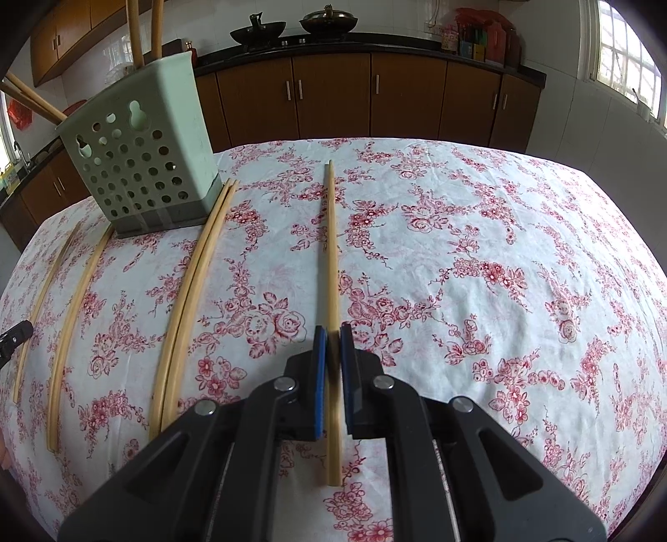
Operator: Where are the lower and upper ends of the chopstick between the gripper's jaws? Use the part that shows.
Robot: (335, 486) and (331, 160)
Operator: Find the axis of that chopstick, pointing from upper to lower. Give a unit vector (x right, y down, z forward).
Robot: [0.01, 0.77, -0.64]
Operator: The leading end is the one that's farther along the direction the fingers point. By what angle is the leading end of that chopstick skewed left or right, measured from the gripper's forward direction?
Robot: left by 1 degree
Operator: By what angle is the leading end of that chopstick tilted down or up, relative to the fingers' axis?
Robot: up by 36 degrees
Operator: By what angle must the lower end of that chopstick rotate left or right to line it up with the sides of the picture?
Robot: turn it left by 1 degree
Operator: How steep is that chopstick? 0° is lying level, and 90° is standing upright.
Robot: 0 degrees
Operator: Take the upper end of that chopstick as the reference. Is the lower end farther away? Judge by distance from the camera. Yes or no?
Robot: no
